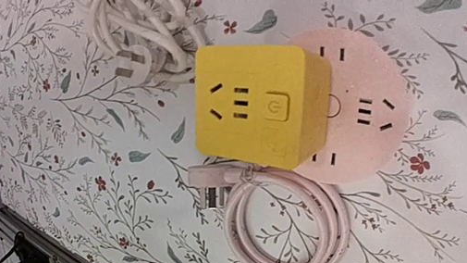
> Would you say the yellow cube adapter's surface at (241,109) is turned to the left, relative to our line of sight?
Yes.
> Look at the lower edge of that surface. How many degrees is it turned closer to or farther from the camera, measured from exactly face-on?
Farther by 4°.
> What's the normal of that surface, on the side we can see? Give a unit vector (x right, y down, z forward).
[-0.48, 0.12, -0.87]
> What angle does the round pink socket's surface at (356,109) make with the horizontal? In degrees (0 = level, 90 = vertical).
0°.
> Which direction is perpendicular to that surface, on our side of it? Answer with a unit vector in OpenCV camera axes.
[-0.46, 0.12, -0.88]
